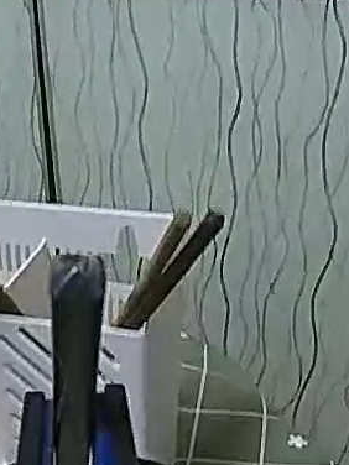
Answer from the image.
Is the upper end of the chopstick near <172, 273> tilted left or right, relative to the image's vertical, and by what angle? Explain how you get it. Ends: upper <220, 214>; lower <124, 332>
Result: 39° right
